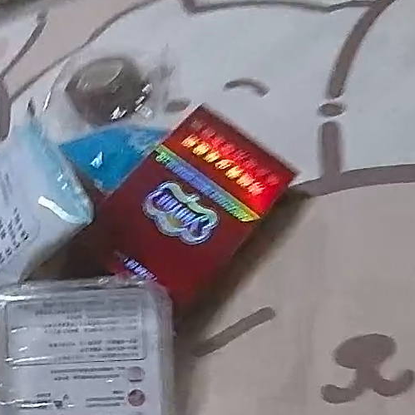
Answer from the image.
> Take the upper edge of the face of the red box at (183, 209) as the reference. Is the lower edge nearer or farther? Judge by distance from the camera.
nearer
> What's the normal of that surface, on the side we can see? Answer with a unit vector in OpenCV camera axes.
(0.15, -0.41, -0.90)
